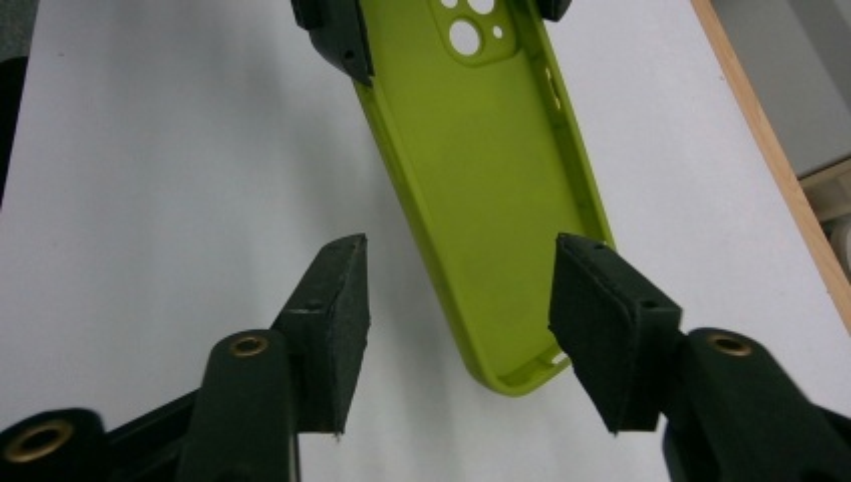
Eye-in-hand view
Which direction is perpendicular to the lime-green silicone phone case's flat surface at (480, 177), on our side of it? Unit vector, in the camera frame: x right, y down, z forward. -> (0.39, -0.07, -0.92)
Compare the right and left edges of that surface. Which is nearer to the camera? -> Left
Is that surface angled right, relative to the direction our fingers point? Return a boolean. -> True
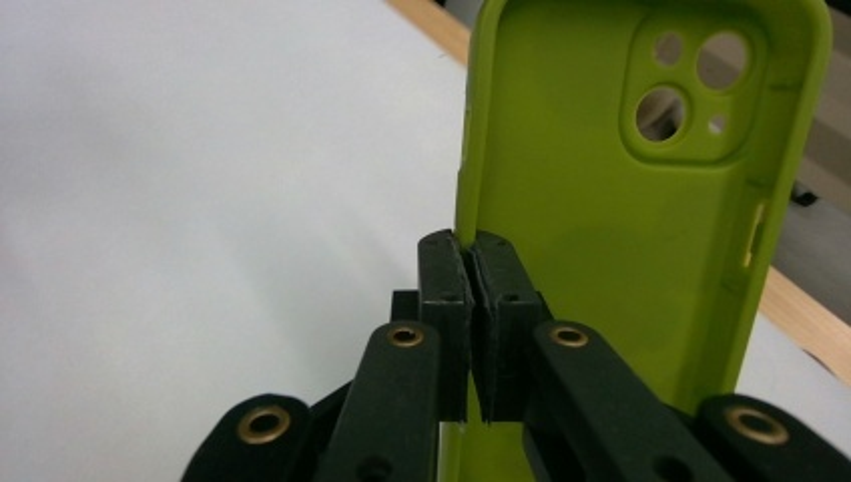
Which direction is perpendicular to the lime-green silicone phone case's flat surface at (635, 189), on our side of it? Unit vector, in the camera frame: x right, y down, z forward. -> (0.00, 0.19, -0.98)
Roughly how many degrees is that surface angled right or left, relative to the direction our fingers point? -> 1° left
